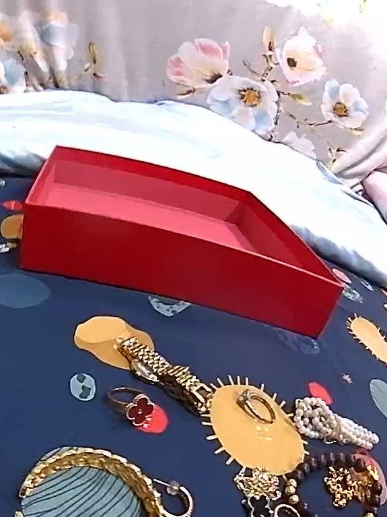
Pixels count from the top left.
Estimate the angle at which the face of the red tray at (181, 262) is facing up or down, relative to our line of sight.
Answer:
26 deg down.
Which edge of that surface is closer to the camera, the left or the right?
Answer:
Left.
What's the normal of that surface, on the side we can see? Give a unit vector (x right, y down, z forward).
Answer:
[0.18, 0.42, -0.89]
